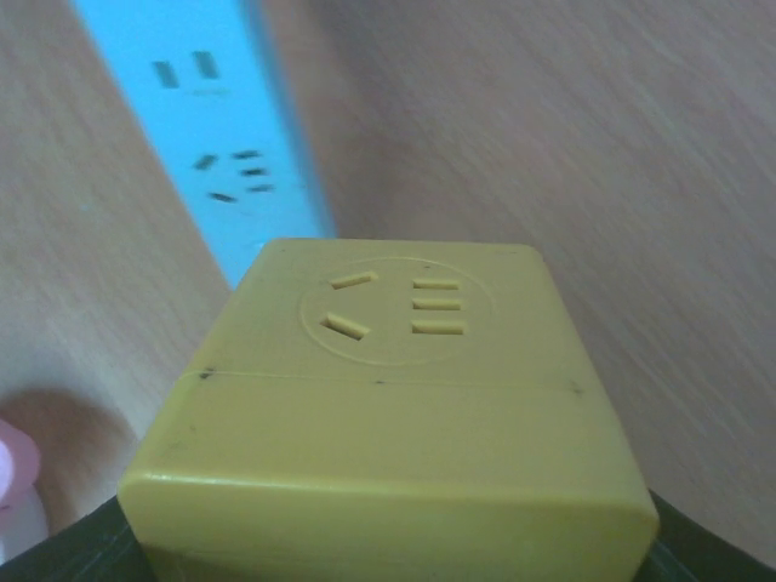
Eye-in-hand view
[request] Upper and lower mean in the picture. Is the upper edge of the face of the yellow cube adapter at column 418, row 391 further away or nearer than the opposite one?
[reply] further away
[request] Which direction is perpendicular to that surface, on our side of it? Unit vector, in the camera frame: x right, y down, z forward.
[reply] [0.02, -0.85, -0.52]
